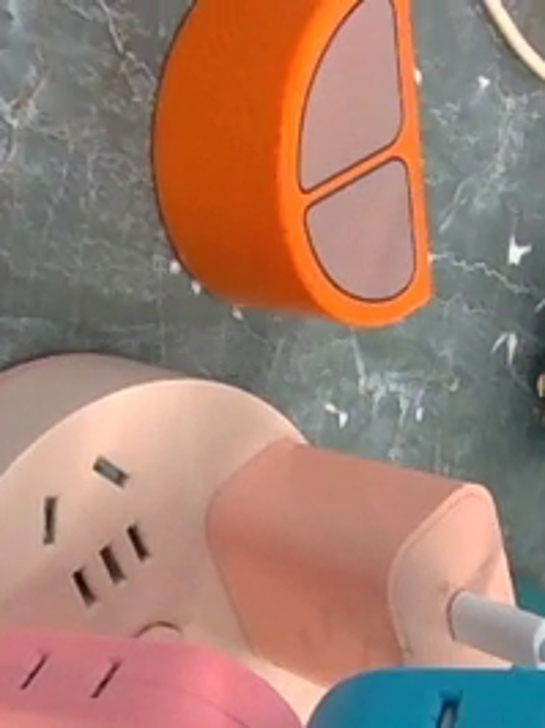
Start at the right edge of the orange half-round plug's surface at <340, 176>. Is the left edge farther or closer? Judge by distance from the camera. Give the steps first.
Normal (right, down, forward): x=0.74, y=0.16, z=-0.65
Result: closer
